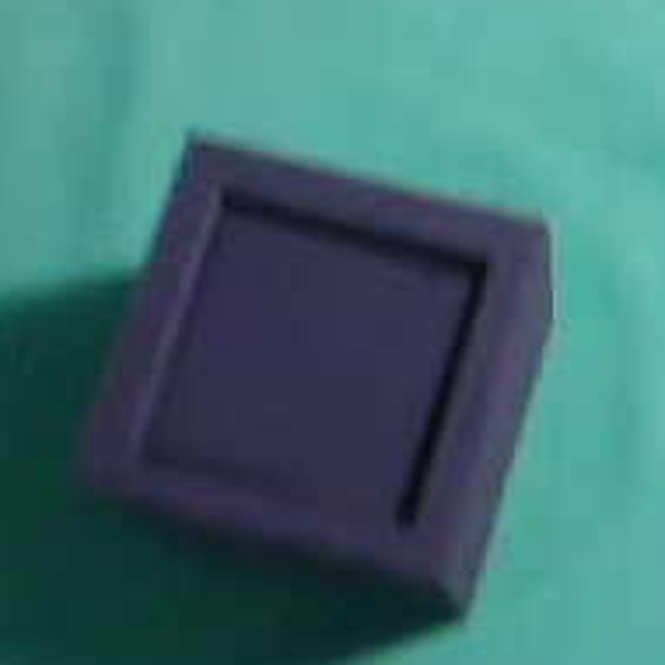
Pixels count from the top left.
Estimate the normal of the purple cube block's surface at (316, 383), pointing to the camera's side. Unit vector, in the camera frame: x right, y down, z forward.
[-0.17, -0.29, -0.94]

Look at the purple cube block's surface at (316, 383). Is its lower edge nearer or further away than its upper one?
nearer

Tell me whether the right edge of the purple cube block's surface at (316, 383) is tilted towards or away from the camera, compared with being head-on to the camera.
towards the camera

